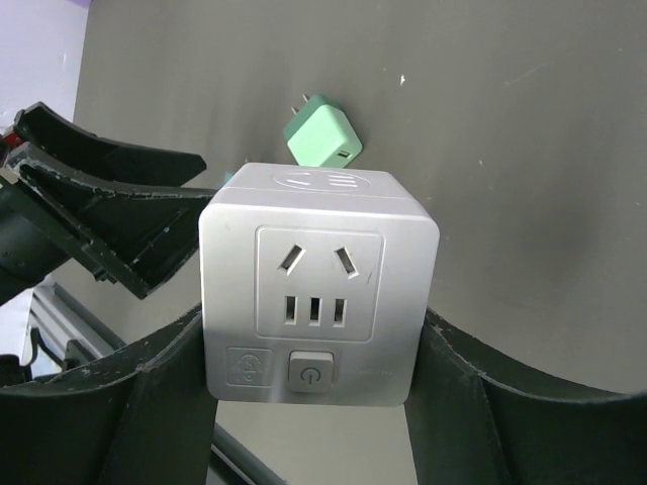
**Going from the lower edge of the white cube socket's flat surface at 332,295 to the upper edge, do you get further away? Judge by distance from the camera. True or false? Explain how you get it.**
Normal (right, down, forward): (0.00, 0.31, -0.95)
Result: False.

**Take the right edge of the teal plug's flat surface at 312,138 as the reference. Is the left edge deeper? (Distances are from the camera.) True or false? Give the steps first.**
Normal (right, down, forward): (-0.60, 0.01, -0.80)
Result: True.

